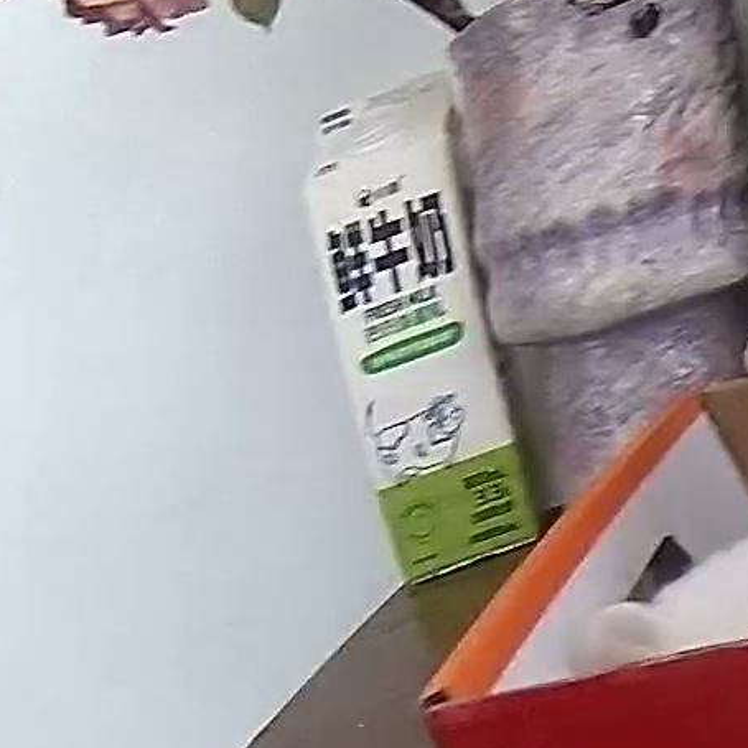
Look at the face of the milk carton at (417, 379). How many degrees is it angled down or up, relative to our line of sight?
8° down.
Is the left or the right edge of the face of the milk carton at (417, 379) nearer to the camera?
Right.
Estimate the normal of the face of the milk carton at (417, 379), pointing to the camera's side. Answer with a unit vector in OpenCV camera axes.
(-0.25, 0.13, -0.96)
